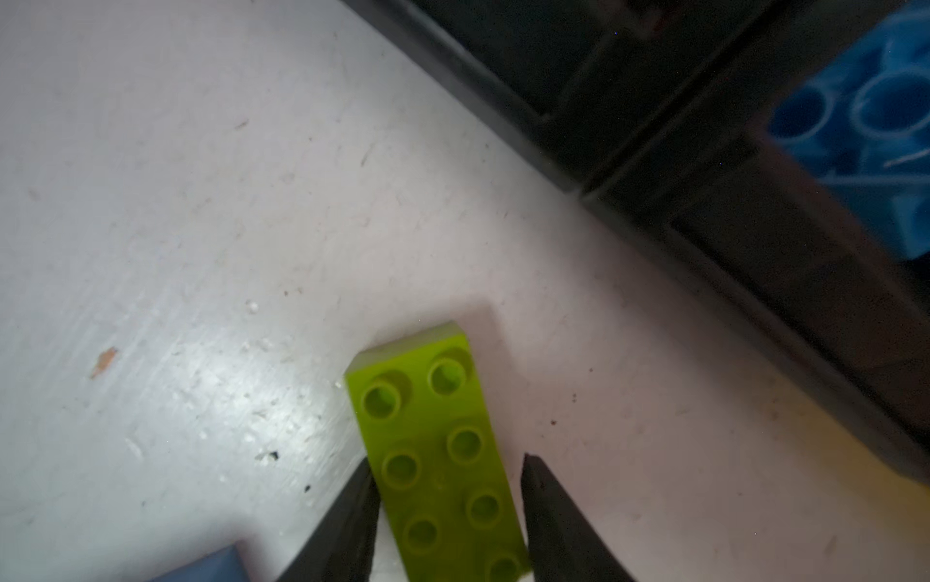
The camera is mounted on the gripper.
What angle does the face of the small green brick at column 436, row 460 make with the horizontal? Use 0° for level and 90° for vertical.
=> 2 degrees
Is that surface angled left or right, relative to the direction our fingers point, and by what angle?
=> right by 4 degrees
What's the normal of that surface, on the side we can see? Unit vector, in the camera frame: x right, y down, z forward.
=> [0.13, 0.04, -0.99]
